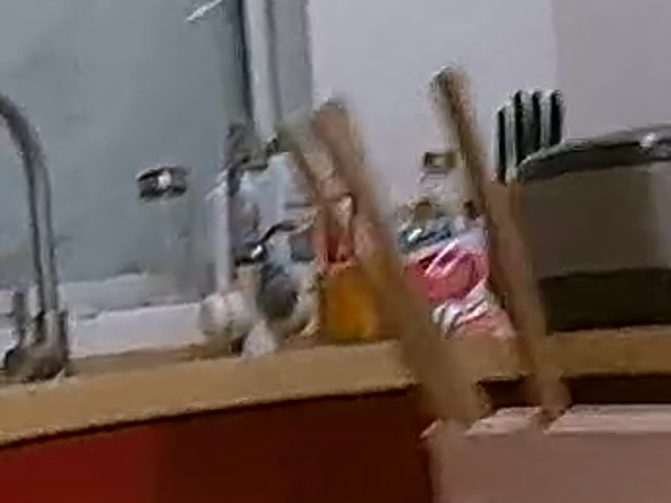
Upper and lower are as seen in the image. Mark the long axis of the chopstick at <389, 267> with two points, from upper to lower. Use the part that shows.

<319, 105> and <457, 431>

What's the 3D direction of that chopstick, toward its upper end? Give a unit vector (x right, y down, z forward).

(-0.38, -0.92, 0.08)

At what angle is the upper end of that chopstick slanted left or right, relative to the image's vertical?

23° left

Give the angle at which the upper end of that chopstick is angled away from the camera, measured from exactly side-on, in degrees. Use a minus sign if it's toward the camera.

3

